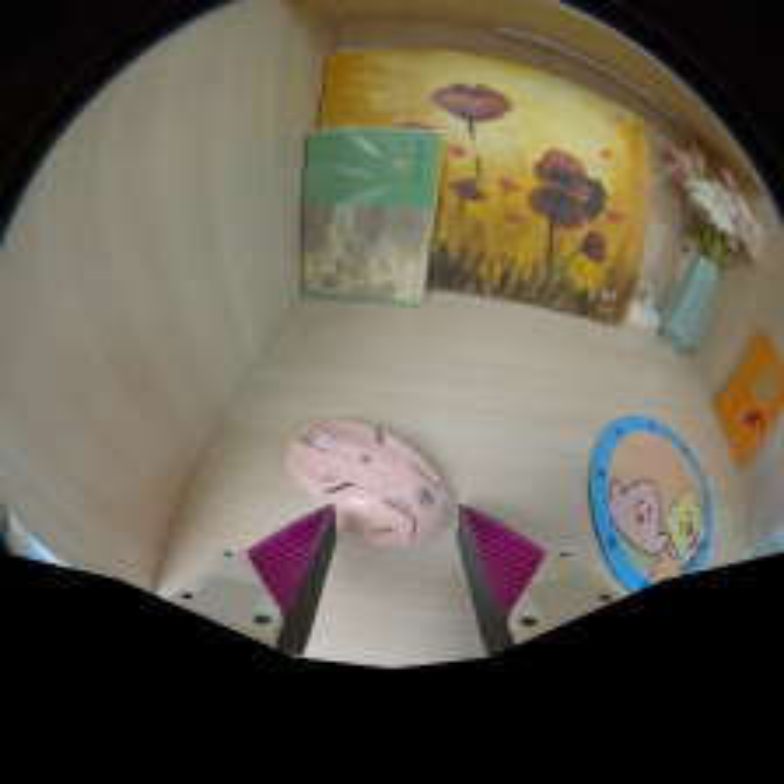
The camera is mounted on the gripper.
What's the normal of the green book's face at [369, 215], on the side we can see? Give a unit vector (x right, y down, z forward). [-0.15, 0.55, -0.82]
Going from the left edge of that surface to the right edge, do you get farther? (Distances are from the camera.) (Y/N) N
